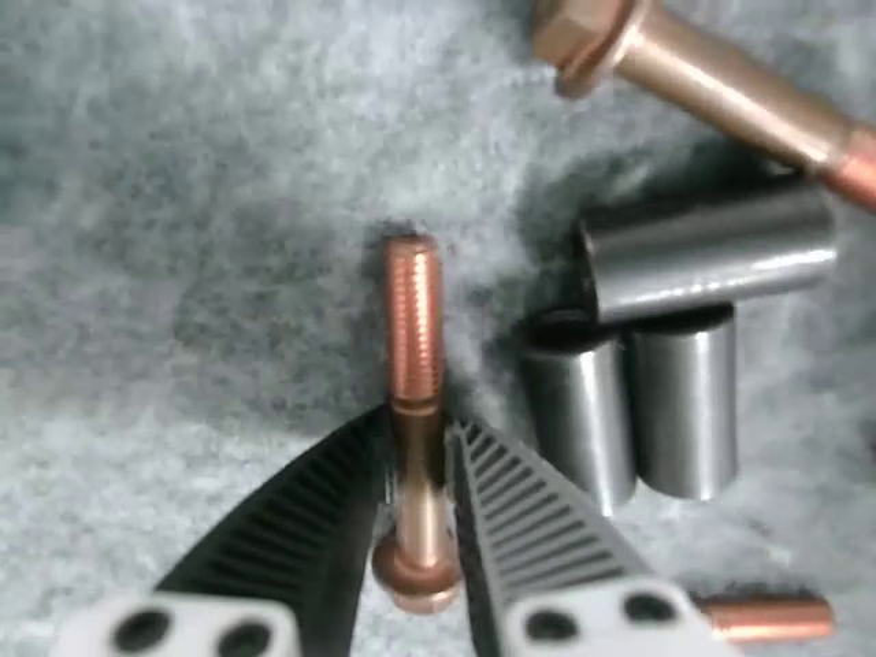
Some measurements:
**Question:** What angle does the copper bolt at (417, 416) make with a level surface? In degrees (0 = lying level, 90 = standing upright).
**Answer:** 4°

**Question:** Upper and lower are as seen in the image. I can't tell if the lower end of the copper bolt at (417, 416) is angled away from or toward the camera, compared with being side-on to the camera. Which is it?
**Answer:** Away

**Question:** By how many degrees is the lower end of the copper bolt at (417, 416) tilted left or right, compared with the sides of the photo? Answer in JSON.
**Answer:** {"direction": "right", "degrees": 1}

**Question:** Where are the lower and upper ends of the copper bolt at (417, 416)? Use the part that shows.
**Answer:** (421, 613) and (414, 237)

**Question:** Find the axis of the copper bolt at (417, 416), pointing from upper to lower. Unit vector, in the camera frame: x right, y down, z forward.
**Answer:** [0.00, 0.90, 0.43]

